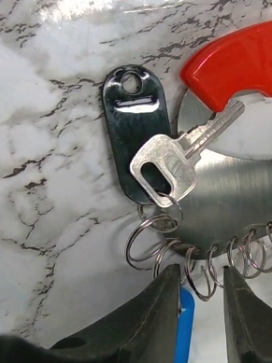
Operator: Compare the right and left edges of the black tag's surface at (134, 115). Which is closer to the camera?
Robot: Left.
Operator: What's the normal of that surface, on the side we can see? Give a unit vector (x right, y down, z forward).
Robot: x=0.26, y=0.11, z=-0.96
